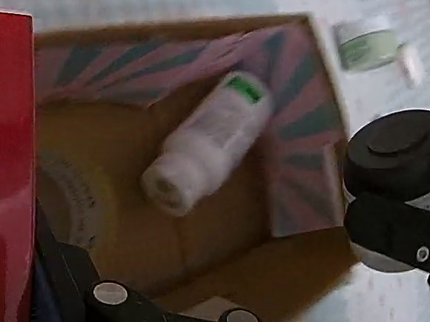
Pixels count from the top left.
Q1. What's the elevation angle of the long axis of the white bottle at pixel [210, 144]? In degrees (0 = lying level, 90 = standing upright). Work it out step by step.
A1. Ends: upper [257, 78]; lower [159, 207]
Axis, lower to upper (right, down, forward): [0.55, -0.68, 0.49]
Up: [0.63, -0.13, -0.77]
Result: 3 degrees.

